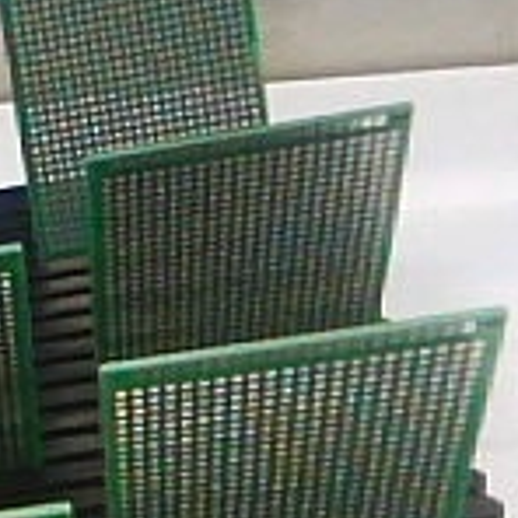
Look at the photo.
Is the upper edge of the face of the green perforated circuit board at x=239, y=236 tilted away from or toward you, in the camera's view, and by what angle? Toward me by 51 degrees.
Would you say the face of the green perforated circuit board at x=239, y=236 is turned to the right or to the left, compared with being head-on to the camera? To the right.
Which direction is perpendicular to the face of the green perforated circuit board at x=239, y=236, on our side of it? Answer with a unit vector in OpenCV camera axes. (0.31, 0.75, -0.58)
